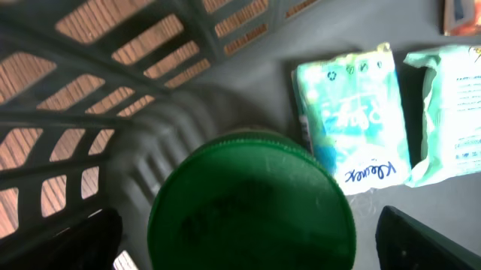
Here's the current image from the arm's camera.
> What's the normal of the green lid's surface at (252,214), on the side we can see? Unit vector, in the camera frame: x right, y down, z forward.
[-0.04, 0.06, -1.00]
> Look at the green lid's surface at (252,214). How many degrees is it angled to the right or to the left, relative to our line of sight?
0°
